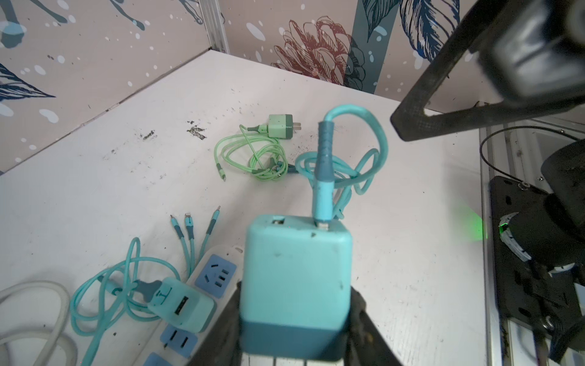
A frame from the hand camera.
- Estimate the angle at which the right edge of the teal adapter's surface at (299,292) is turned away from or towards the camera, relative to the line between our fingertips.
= 3 degrees towards the camera
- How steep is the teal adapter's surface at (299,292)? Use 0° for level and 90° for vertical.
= 39 degrees
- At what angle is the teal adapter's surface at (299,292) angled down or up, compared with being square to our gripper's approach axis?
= 26 degrees up
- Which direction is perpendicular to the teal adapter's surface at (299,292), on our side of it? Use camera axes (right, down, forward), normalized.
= (-0.03, 0.03, -1.00)
